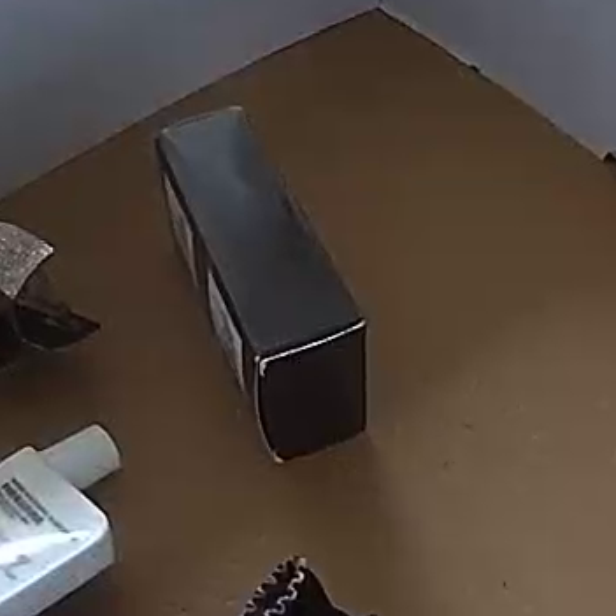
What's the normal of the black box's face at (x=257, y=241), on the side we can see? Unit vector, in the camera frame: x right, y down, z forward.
[-0.08, -0.58, -0.81]
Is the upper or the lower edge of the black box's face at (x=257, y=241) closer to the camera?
lower
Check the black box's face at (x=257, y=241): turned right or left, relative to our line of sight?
left
